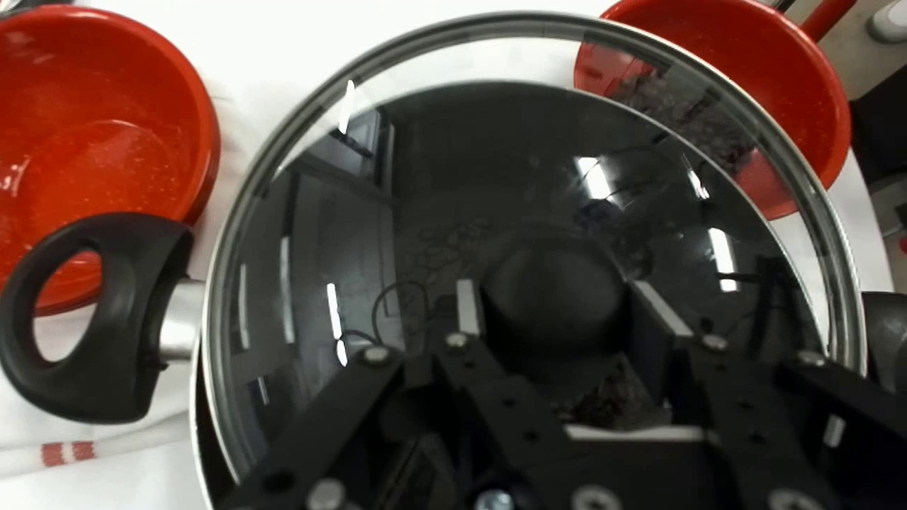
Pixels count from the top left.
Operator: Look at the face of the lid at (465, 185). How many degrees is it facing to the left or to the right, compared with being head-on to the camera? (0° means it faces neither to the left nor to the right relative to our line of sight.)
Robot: 1 deg to the right
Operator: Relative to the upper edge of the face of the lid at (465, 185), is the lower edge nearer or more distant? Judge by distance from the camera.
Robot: nearer
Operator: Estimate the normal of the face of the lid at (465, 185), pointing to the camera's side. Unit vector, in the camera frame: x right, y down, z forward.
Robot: [-0.01, -0.21, -0.98]
